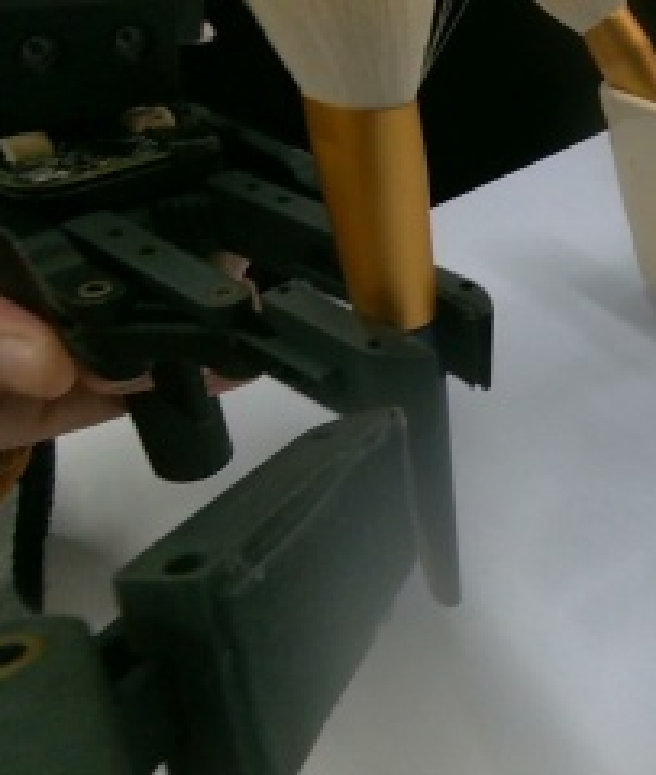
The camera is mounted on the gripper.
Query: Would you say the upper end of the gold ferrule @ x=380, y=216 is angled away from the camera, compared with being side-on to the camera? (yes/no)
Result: no
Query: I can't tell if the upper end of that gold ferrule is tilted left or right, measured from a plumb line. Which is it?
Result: right
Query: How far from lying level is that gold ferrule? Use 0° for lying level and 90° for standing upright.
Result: 76°
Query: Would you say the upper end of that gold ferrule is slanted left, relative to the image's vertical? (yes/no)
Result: yes
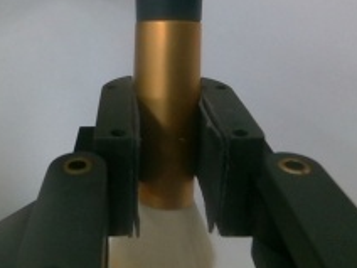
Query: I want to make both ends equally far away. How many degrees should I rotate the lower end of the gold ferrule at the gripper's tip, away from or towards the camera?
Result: turn it towards the camera by 16°
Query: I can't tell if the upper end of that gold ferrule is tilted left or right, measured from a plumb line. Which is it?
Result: right
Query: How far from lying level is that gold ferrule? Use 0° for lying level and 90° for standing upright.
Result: 50°
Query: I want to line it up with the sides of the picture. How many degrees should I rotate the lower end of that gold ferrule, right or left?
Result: 0°
